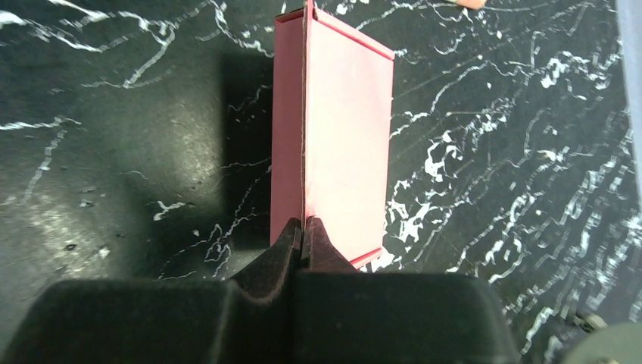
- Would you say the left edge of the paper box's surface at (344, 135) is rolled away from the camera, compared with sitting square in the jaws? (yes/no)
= no
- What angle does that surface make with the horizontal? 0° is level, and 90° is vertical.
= 22 deg
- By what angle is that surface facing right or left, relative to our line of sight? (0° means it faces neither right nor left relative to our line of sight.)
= right by 55 deg
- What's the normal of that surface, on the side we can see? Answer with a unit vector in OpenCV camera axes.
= x=0.78, y=0.10, z=-0.62
